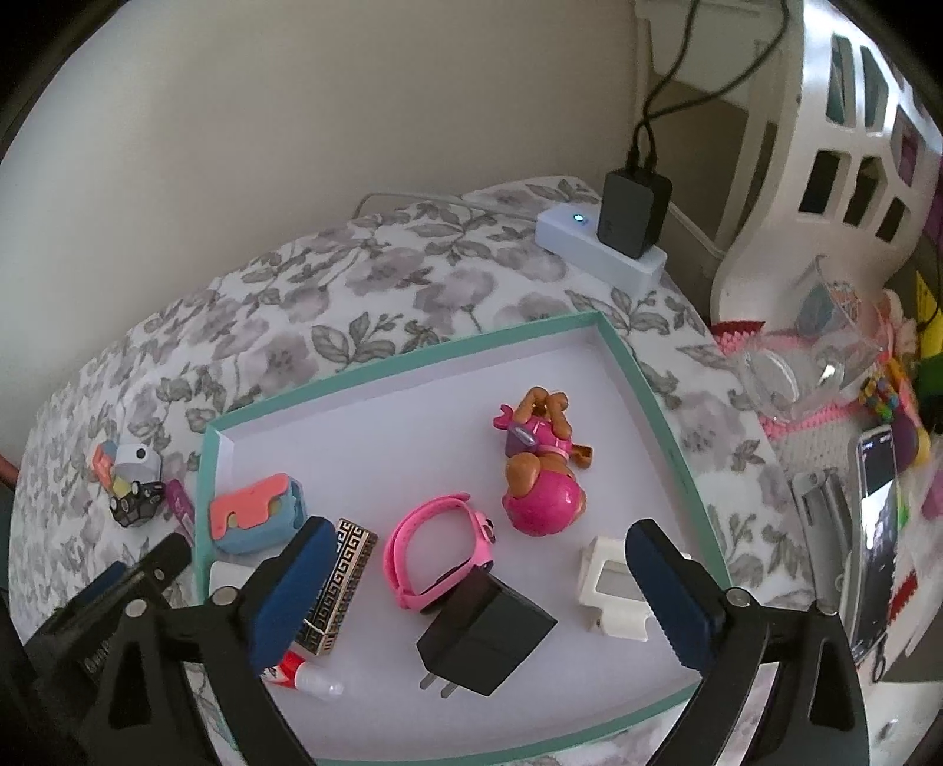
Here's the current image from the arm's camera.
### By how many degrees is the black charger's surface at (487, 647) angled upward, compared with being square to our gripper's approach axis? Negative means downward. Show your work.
Normal (right, down, forward): x=0.09, y=-0.21, z=-0.97
Fingers: x=0.02, y=-0.17, z=0.99
Result: 22

